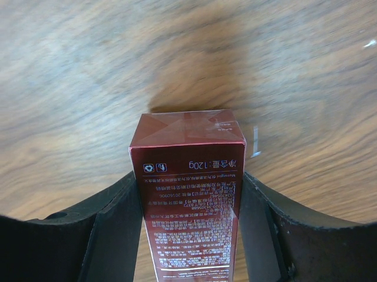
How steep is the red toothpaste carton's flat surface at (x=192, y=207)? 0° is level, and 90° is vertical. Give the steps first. Normal (right, down, forward): (0.02, 0.48, -0.87)
Up: (-0.06, 0.50, -0.86)
Result: 5°
